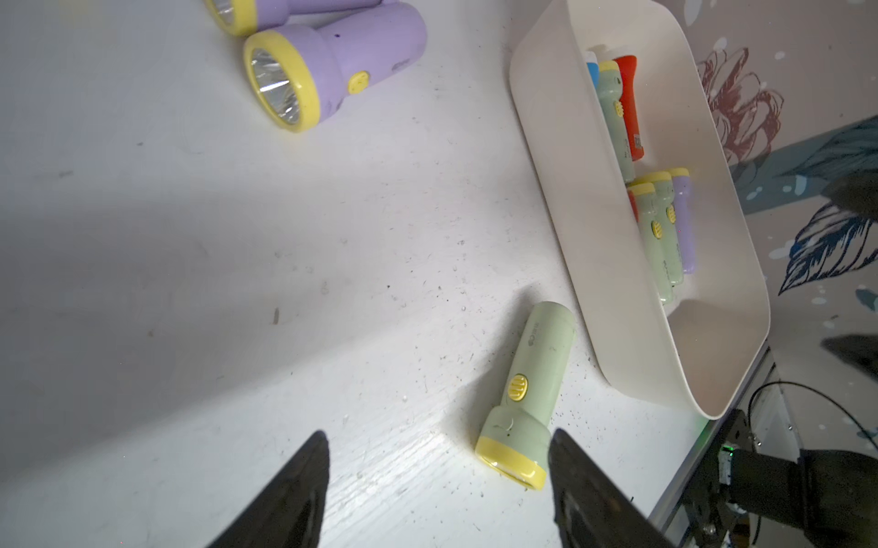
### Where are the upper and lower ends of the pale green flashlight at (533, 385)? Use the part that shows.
(557, 303) and (506, 476)

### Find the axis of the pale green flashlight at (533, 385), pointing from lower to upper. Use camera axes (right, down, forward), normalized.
x=0.44, y=-0.74, z=0.51

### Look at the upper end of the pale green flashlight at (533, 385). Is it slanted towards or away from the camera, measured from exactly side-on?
away

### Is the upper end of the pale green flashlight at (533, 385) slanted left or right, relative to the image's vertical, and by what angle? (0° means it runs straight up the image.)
16 degrees right

